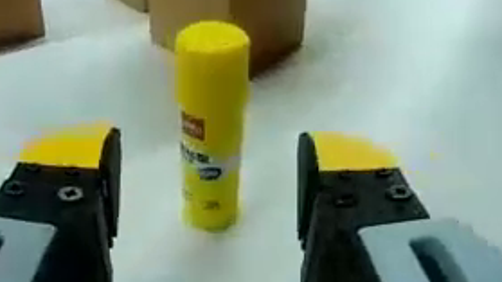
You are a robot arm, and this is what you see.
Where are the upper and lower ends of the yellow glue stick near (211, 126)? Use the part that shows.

(212, 22) and (210, 229)

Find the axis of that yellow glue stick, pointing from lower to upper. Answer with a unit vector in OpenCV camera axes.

x=0.05, y=-0.78, z=-0.63

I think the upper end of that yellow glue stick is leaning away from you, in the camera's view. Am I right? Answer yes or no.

no

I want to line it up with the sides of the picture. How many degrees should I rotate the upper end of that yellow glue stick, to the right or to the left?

turn it left by 1 degree

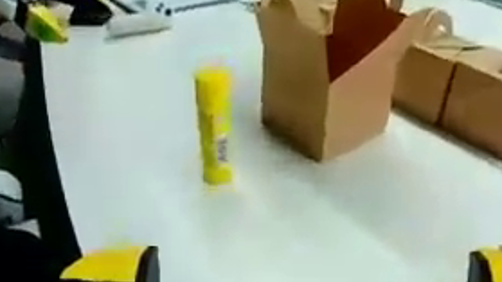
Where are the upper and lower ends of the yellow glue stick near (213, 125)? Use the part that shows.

(212, 67) and (217, 184)

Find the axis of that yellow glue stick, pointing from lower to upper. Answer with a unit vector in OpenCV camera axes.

x=0.01, y=-0.83, z=-0.56

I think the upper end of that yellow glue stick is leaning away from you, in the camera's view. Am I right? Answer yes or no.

no

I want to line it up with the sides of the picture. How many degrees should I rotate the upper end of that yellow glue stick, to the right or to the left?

turn it right by 3 degrees

